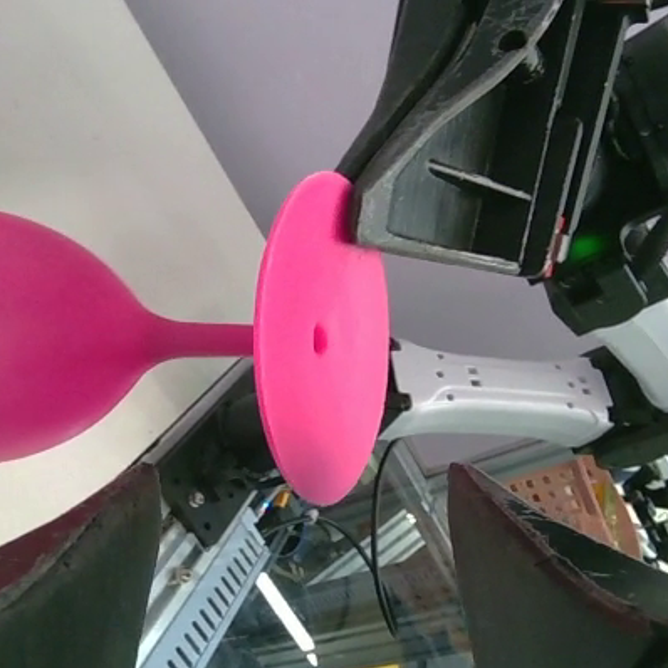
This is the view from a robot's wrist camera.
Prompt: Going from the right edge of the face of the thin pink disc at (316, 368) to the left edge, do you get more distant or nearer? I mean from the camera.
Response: nearer

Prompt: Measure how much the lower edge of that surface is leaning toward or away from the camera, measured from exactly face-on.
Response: 0 degrees

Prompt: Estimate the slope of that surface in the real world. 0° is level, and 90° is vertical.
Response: 23 degrees

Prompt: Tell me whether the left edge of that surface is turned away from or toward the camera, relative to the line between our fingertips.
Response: toward the camera

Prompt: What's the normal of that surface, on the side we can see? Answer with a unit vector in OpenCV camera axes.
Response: x=0.92, y=-0.02, z=-0.39

